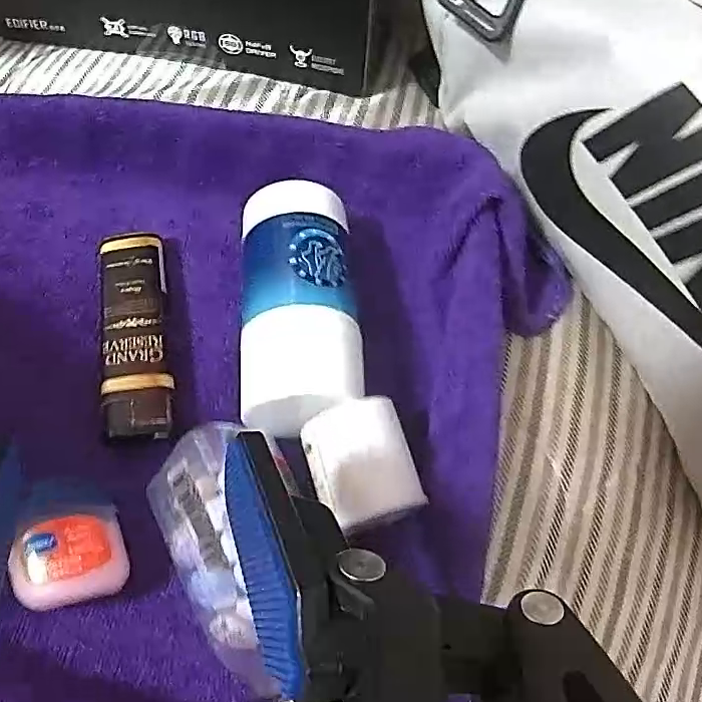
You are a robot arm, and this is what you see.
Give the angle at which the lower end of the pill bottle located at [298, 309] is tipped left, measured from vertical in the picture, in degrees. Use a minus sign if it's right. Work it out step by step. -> Ends: lower [295, 437]; upper [295, 180]
Result: 0
